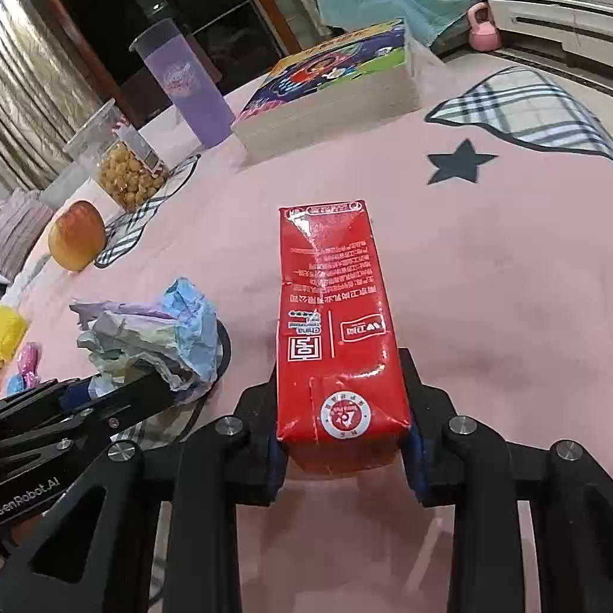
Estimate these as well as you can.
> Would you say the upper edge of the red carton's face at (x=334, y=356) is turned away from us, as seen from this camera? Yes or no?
Yes.
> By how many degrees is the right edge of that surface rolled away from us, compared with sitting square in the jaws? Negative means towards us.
-4
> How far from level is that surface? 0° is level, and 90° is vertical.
20°.
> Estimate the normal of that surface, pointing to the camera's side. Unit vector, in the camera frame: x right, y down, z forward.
x=-0.13, y=-0.62, z=-0.78
